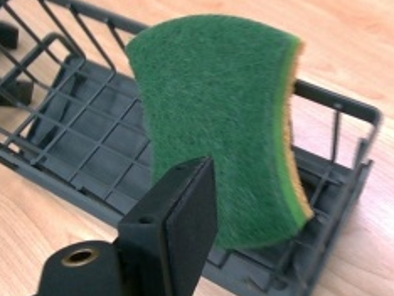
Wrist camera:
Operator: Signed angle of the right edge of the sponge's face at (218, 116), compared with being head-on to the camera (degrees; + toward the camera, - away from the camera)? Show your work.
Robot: Normal (right, down, forward): (-0.53, 0.15, -0.84)
Result: 29
